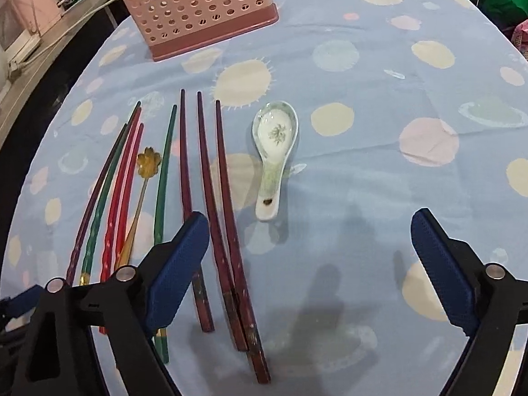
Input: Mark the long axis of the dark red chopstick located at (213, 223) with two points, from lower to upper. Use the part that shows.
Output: (244, 351) and (199, 91)
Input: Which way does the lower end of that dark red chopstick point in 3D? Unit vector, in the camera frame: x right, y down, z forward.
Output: [0.23, 0.84, -0.49]
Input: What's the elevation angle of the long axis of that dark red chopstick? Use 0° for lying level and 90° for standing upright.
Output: 1°
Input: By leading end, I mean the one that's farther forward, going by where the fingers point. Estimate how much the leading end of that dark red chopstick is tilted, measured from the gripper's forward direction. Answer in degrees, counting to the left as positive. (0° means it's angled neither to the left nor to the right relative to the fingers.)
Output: 22
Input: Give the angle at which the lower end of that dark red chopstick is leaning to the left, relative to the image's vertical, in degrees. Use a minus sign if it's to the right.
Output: -10
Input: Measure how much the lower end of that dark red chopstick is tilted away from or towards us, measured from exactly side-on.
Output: towards us by 33°
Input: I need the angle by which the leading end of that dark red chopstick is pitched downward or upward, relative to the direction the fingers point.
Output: upward by 35°
